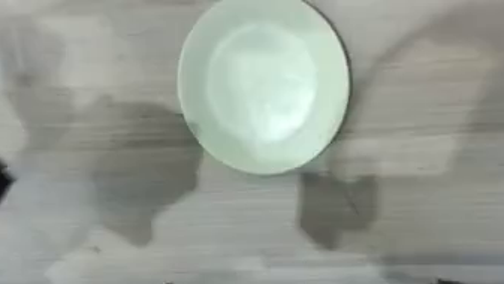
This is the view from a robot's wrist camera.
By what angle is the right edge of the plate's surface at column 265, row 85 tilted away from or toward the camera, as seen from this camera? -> 15° toward.
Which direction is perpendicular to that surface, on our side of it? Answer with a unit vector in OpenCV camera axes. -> x=-0.28, y=0.08, z=-0.96
